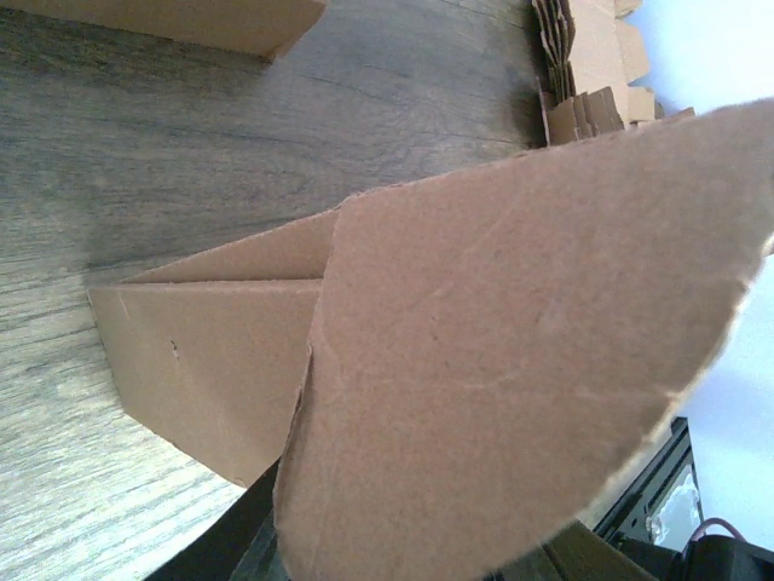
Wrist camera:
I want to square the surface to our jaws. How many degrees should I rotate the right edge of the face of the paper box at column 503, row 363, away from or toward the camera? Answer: turn it 36 deg away from the camera
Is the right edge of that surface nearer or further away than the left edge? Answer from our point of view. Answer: nearer
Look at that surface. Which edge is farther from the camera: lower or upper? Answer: the upper edge
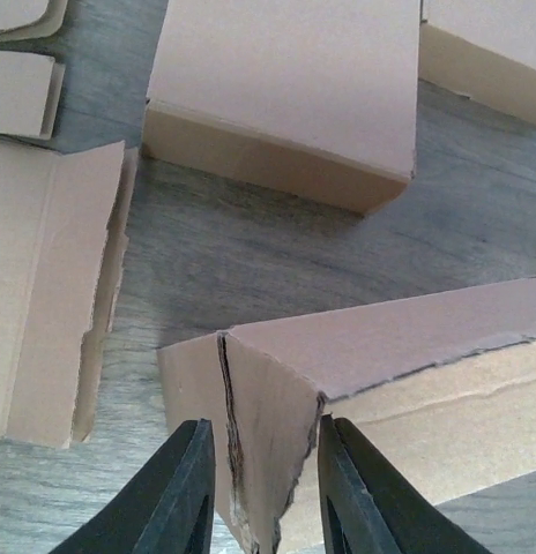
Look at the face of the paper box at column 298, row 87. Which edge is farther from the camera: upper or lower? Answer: the upper edge
